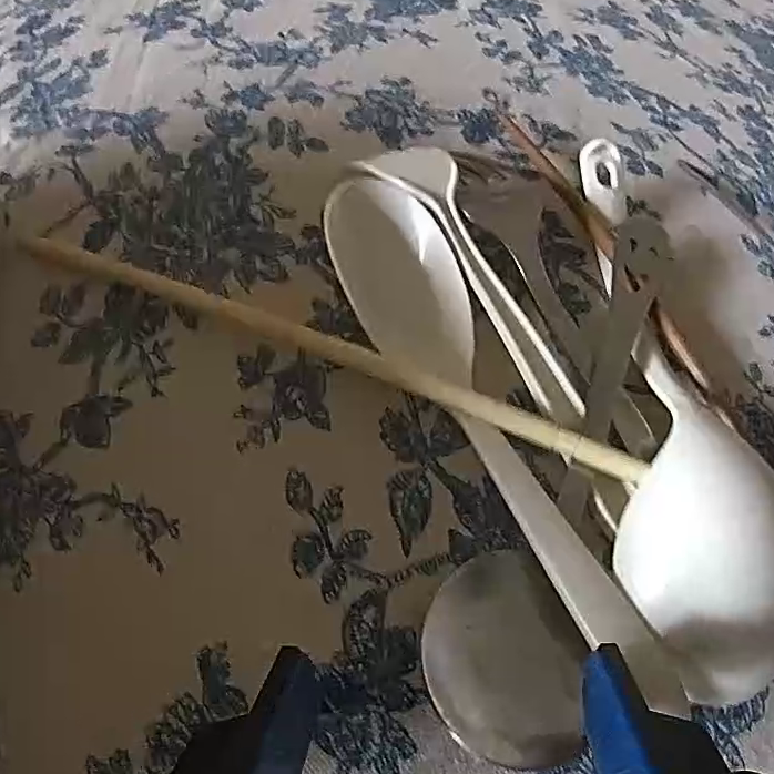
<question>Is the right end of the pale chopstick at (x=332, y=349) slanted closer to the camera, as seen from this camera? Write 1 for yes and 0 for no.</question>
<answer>1</answer>
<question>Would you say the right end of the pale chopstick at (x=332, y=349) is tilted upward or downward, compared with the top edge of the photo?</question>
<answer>Downward</answer>
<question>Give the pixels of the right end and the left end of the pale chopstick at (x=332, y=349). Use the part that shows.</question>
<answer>(x=645, y=476) and (x=17, y=239)</answer>
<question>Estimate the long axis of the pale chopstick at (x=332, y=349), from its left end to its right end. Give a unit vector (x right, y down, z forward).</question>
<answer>[0.90, 0.36, -0.24]</answer>
